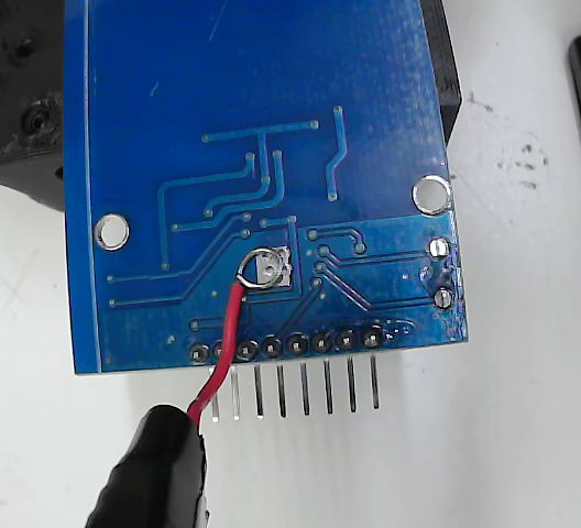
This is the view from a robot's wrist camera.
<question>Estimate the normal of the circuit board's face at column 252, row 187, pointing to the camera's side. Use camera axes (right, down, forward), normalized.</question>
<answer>[-0.11, -0.07, -0.99]</answer>
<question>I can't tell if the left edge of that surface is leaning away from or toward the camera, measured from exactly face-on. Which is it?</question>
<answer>away</answer>
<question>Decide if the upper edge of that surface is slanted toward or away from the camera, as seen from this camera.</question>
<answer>away</answer>
